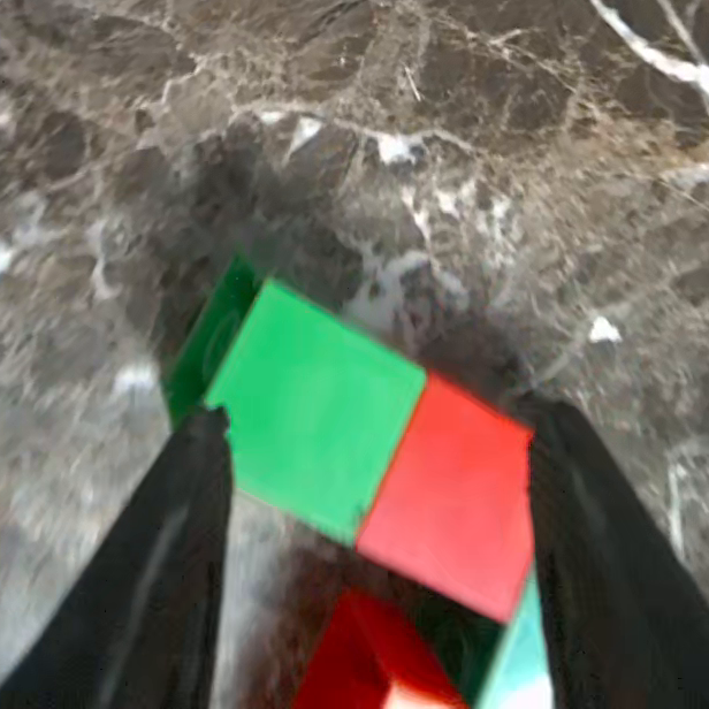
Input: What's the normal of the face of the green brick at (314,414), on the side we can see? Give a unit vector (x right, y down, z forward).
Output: x=0.34, y=0.30, z=-0.89
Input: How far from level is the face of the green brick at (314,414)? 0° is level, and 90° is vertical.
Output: 2°
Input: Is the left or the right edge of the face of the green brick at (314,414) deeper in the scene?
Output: the right edge
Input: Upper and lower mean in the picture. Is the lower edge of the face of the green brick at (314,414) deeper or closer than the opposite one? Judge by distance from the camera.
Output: deeper
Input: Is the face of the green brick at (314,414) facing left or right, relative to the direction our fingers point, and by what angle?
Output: right by 24°
